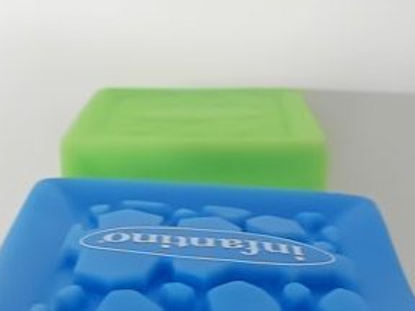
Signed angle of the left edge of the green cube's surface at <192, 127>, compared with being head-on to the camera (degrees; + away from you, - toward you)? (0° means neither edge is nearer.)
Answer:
1
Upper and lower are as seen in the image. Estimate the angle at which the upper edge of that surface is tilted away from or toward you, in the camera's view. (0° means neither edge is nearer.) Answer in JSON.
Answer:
{"direction": "away", "degrees": 75}
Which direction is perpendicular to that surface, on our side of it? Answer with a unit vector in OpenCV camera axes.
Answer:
x=0.00, y=-0.96, z=-0.29
